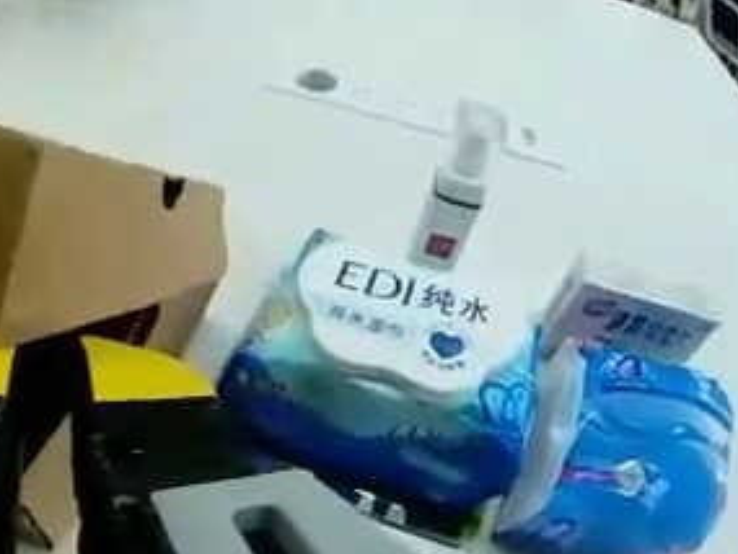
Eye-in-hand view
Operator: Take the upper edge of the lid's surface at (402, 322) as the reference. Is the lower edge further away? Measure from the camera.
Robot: No.
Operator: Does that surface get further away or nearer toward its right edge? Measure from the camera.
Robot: Further away.
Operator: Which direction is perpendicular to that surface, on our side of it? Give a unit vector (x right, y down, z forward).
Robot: (0.17, -0.71, -0.69)
